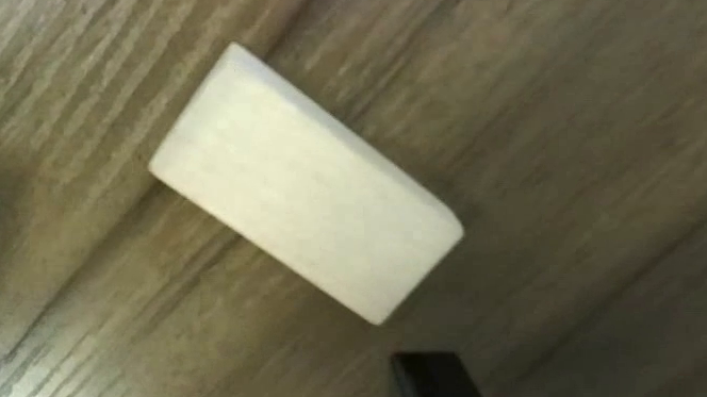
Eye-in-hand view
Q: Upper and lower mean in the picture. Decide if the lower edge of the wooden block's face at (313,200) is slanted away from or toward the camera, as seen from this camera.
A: away from the camera
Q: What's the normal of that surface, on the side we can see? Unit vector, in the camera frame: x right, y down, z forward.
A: x=0.03, y=0.38, z=-0.93
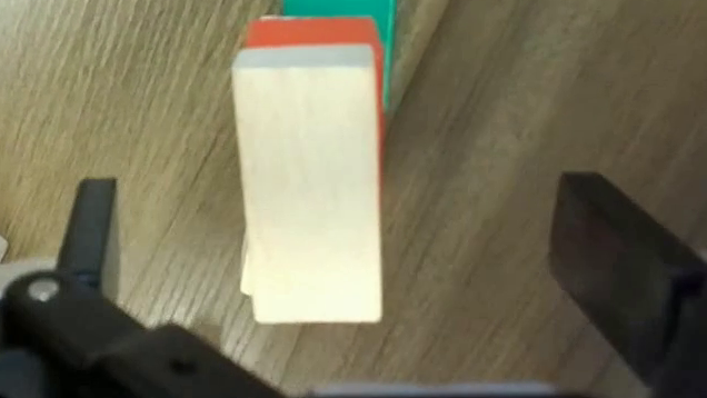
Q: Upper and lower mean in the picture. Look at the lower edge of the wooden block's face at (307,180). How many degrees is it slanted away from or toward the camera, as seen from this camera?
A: 26 degrees away from the camera
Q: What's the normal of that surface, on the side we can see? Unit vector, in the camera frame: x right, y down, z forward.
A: x=0.04, y=0.45, z=-0.89
